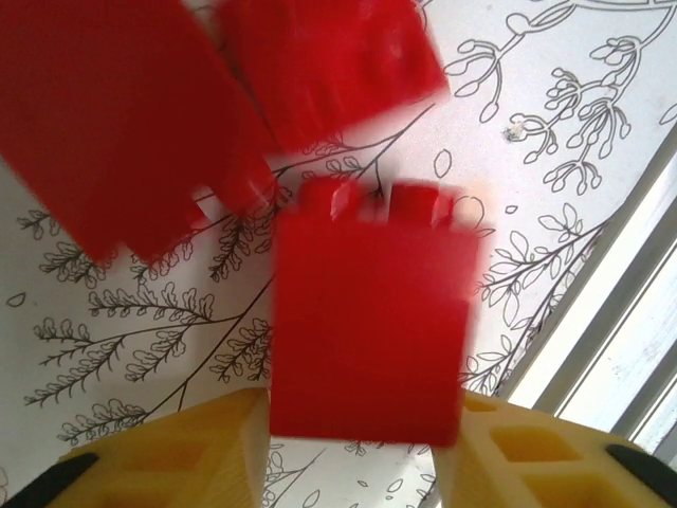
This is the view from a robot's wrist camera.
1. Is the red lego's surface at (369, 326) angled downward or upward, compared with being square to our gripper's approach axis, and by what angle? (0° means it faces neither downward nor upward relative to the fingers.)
Upward by 19 degrees
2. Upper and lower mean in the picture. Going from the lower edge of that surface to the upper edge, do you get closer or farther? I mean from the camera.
Closer
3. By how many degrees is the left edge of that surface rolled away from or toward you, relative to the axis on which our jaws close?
Toward me by 1 degree
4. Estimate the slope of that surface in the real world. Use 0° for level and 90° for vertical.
12 degrees
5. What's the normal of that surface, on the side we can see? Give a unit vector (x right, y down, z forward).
(0.00, 0.12, -0.99)
